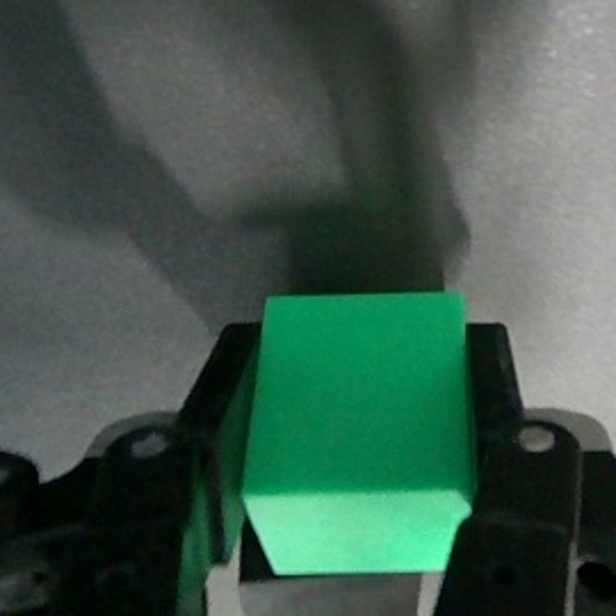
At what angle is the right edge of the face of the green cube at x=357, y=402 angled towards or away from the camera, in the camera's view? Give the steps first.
Normal (right, down, forward): [-0.13, -0.56, -0.82]
Result: 6° towards
